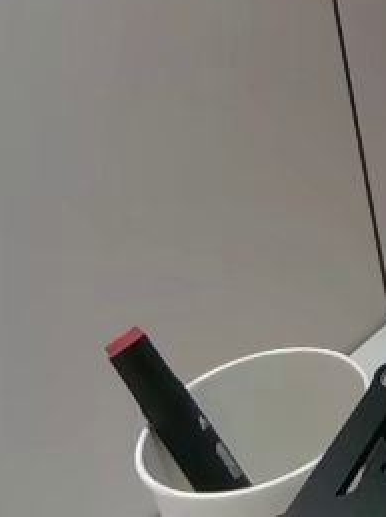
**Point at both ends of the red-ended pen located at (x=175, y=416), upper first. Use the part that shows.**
(x=122, y=334) and (x=231, y=501)

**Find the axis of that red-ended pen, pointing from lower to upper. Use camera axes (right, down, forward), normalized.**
x=-0.56, y=-0.83, z=0.02

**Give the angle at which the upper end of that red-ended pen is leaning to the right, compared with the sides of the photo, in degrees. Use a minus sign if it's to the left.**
-33

